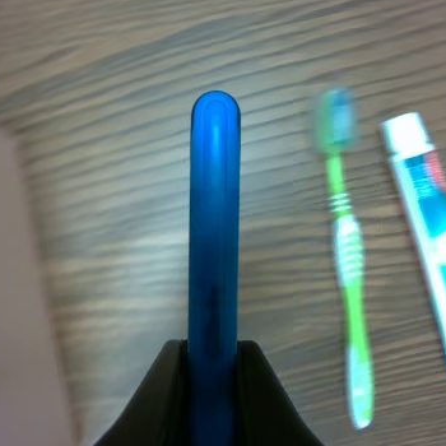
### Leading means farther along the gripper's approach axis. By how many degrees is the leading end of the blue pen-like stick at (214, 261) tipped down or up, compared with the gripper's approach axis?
Up by 63 degrees

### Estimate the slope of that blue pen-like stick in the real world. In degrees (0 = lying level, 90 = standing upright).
0 degrees

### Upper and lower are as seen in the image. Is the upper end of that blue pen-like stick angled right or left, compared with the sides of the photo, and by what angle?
Right by 1 degree

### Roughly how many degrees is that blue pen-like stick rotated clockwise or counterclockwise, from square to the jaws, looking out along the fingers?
Clockwise by 1 degree

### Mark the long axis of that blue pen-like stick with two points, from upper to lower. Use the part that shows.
(216, 92) and (211, 445)

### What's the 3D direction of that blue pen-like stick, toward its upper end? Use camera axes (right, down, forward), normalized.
x=0.01, y=-1.00, z=0.02

